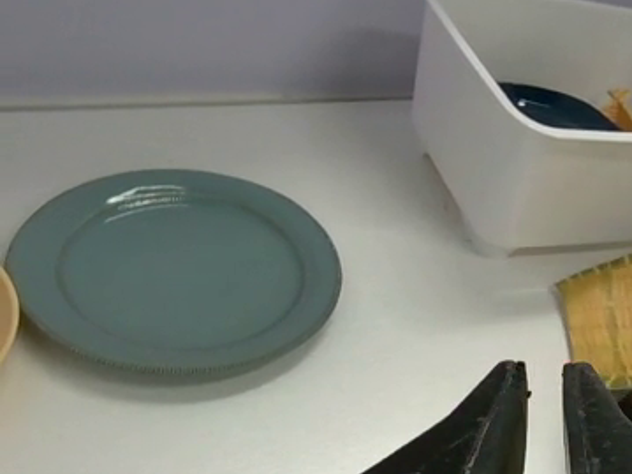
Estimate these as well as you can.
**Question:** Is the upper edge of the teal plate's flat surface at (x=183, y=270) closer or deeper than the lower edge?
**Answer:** Deeper.

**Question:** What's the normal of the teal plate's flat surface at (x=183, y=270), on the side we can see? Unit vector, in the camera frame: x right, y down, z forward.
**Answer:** (0.13, -0.73, -0.67)

